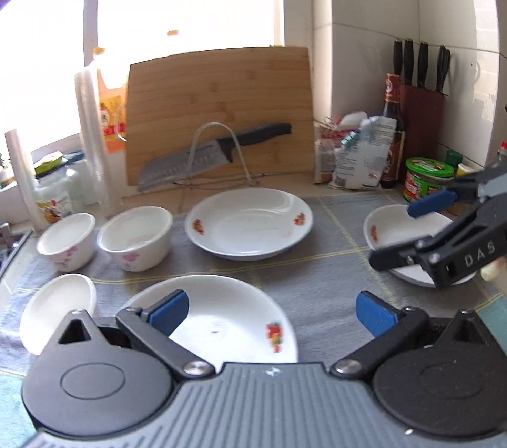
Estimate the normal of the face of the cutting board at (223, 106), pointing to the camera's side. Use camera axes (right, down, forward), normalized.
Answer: x=0.04, y=0.20, z=-0.98
